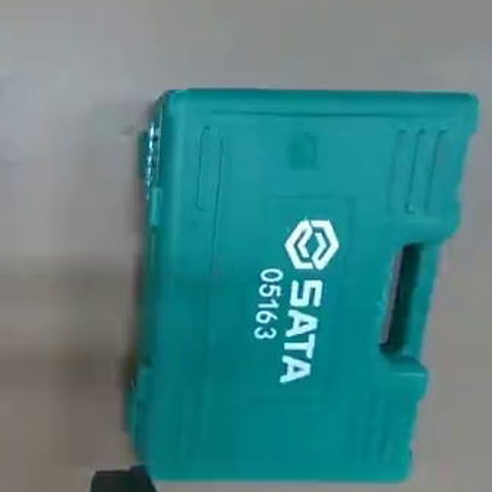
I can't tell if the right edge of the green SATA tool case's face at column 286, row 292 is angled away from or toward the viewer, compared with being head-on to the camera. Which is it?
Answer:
Away from the viewer
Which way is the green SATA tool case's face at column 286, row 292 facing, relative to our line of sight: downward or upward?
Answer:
Downward
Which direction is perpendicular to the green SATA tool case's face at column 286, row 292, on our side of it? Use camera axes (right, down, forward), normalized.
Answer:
x=0.35, y=0.15, z=-0.92
